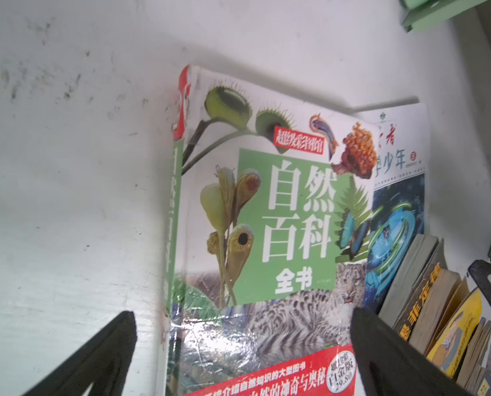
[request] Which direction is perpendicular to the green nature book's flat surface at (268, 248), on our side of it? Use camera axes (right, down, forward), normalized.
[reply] (0.44, 0.09, -0.89)
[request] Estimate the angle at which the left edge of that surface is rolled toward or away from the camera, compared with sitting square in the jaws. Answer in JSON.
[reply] {"direction": "toward", "degrees": 25}
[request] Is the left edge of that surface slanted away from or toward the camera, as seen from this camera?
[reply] toward
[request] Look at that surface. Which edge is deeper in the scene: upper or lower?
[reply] lower
